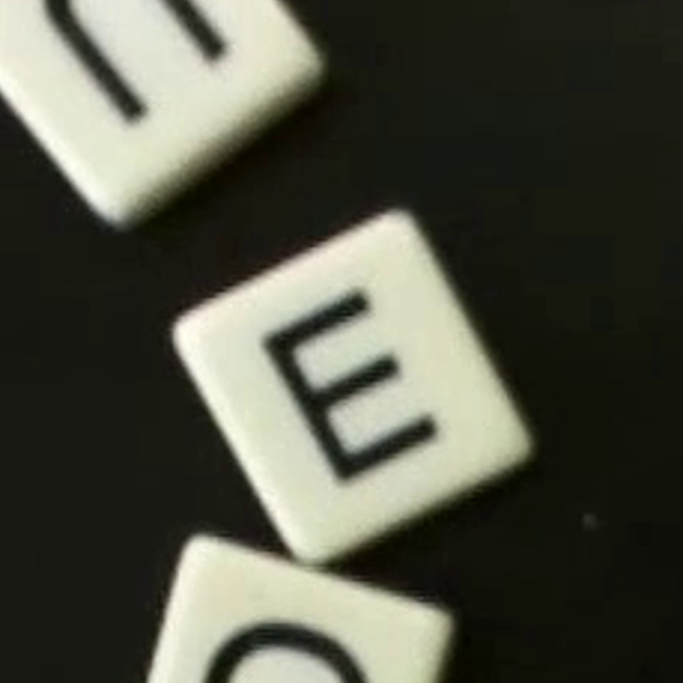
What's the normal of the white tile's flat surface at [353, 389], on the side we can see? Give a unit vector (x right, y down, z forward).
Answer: [-0.21, -0.08, -0.97]
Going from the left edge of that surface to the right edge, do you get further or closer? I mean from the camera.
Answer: closer
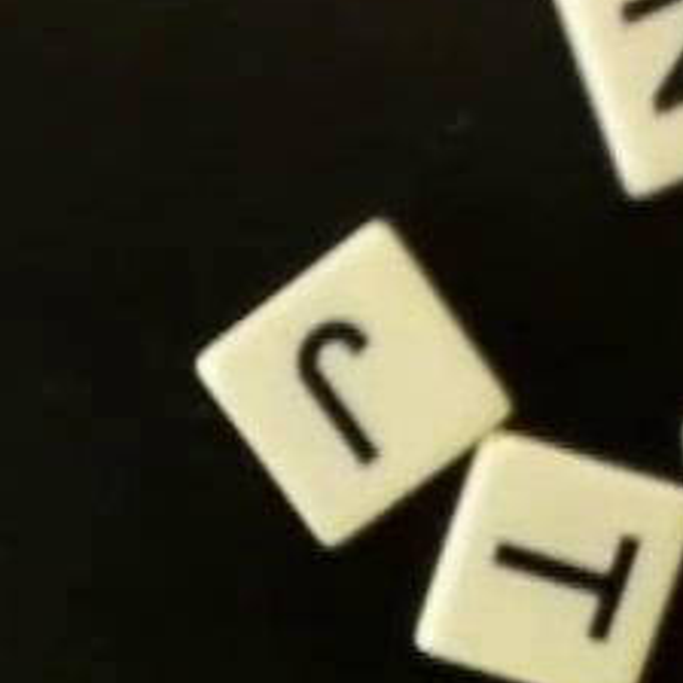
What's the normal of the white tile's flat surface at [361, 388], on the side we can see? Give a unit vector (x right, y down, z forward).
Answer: [0.05, 0.02, -1.00]
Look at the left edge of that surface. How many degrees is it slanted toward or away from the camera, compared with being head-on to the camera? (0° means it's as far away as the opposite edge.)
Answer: toward the camera by 3°
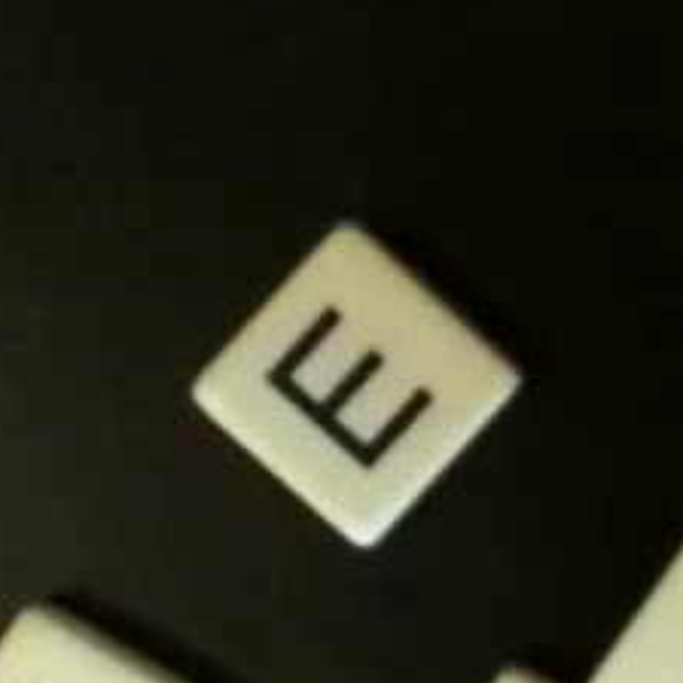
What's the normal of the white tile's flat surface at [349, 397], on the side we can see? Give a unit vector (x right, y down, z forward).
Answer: [-0.19, 0.11, -0.97]
